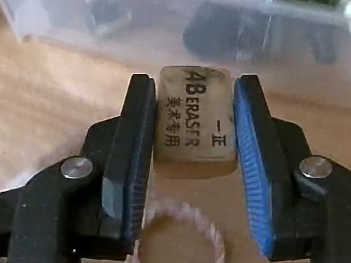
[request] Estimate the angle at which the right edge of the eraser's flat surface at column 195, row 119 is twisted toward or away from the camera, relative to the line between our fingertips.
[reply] 3 degrees away.
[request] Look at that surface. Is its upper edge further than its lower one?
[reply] Yes.
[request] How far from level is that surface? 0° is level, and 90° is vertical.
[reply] 12 degrees.
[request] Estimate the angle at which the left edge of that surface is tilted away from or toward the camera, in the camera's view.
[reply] 5 degrees toward.
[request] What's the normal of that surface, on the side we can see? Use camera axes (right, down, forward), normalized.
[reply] (0.03, -0.42, -0.91)
